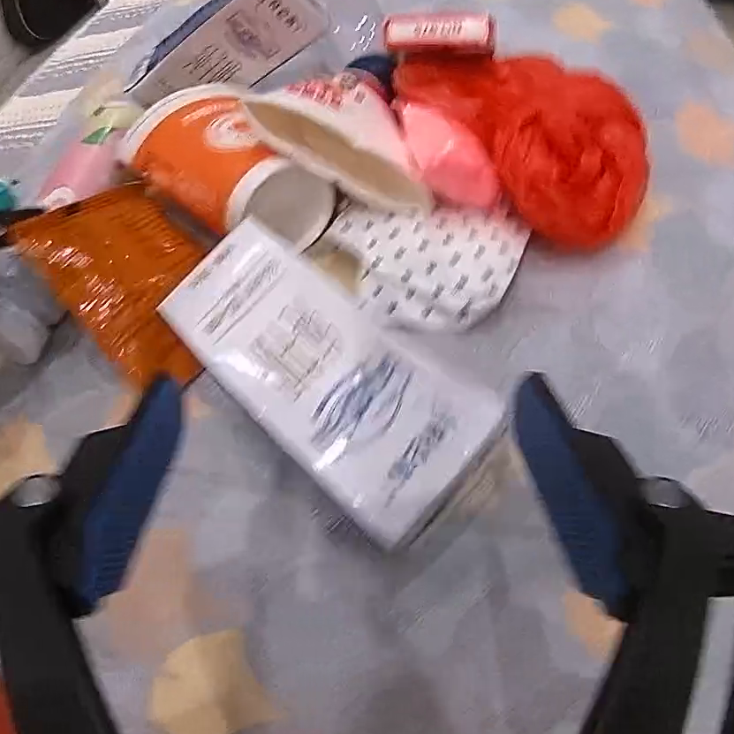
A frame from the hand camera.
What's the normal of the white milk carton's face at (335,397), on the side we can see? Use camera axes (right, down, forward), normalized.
(-0.22, -0.40, -0.89)
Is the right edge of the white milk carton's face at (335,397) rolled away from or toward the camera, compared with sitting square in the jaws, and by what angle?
14 degrees toward
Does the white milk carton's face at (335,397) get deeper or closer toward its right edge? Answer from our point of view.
closer
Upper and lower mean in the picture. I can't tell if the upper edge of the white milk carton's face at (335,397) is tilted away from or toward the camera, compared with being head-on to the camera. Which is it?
away
